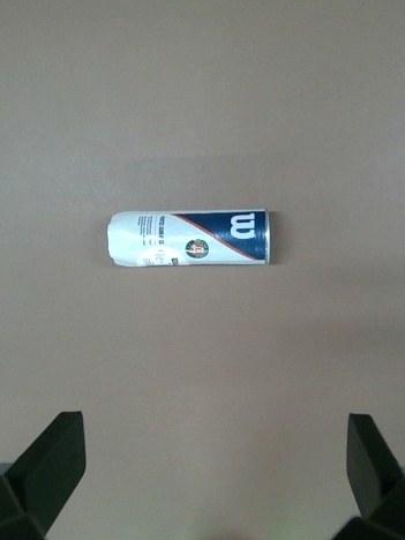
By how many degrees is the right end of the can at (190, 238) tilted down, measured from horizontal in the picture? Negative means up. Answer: 0
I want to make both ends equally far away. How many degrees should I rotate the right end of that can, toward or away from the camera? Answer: turn it 7 degrees away from the camera
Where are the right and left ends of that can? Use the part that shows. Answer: (269, 238) and (108, 238)
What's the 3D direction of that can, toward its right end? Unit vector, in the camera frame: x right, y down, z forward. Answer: (1.00, 0.00, -0.10)
